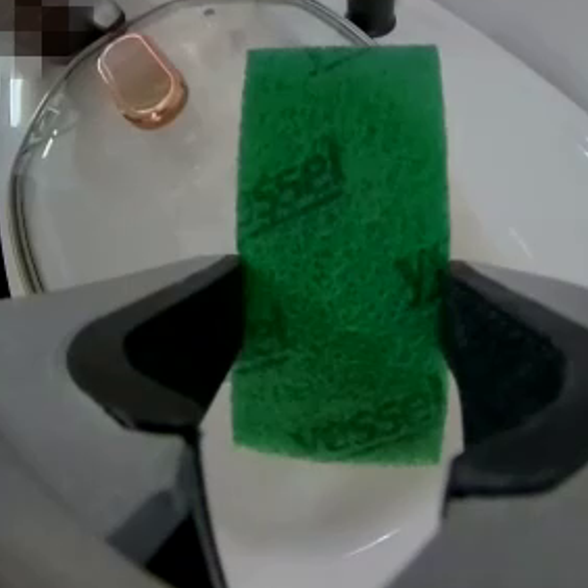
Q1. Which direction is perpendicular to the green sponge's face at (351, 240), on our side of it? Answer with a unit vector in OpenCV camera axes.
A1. x=-0.21, y=0.28, z=-0.94

